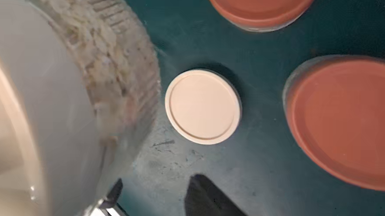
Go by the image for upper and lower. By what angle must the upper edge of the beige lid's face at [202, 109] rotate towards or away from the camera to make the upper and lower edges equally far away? turn it 9 deg away from the camera
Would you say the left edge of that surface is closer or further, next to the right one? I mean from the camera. further
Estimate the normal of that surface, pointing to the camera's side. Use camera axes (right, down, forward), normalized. x=-0.23, y=0.15, z=-0.96
